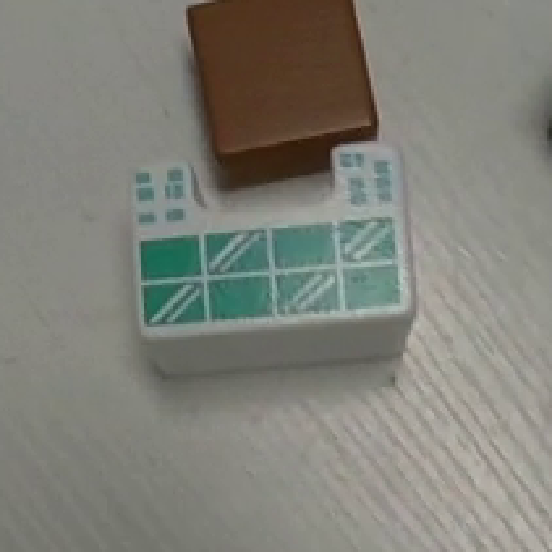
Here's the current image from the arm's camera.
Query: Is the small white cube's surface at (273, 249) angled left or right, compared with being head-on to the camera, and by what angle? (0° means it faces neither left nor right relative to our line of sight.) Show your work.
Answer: Normal (right, down, forward): [-0.05, -0.27, -0.96]
Result: 3 degrees left.
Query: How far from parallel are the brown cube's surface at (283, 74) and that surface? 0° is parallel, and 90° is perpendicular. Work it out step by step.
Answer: Normal (right, down, forward): [-0.08, -0.27, -0.96]
Other normal: [-0.05, -0.27, -0.96]
Result: 2 degrees.
